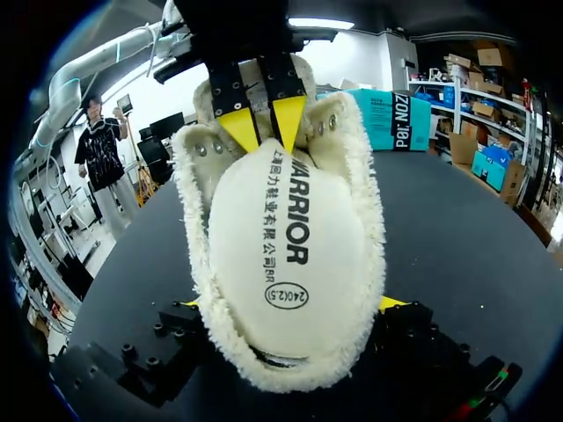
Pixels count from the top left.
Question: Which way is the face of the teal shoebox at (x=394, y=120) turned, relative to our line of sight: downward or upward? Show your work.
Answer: Normal (right, down, forward): x=0.10, y=0.54, z=-0.84
Result: downward

